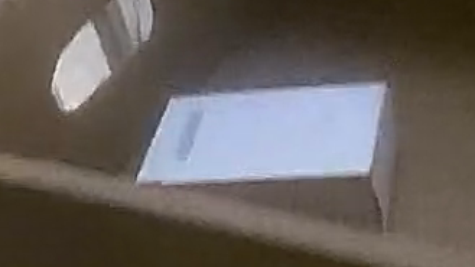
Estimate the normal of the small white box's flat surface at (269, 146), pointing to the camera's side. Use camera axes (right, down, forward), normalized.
(-0.24, -0.78, -0.58)
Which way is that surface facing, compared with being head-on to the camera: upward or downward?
Up.
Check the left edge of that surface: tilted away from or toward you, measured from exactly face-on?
Away.
